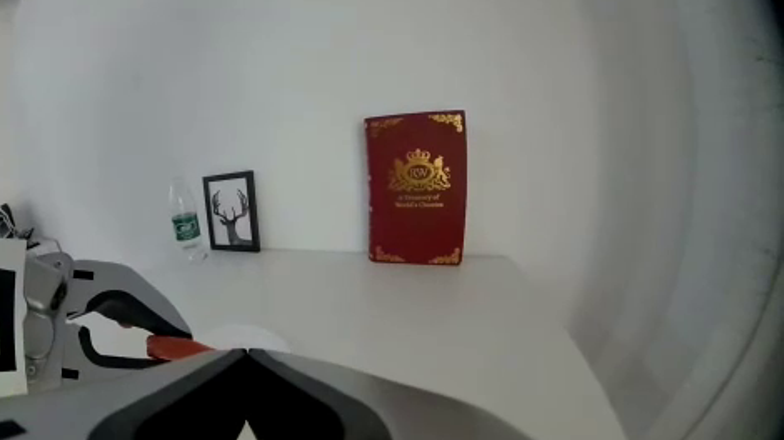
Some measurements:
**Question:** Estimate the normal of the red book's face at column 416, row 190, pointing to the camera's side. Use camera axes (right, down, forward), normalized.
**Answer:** (-0.03, 0.24, -0.97)

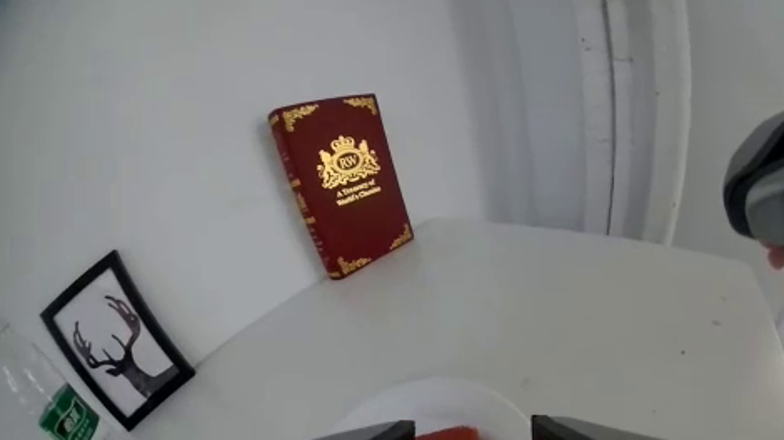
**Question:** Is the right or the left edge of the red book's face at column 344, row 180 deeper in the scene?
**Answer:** right

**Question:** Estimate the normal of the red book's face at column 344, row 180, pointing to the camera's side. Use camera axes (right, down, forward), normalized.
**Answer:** (0.54, 0.03, -0.84)

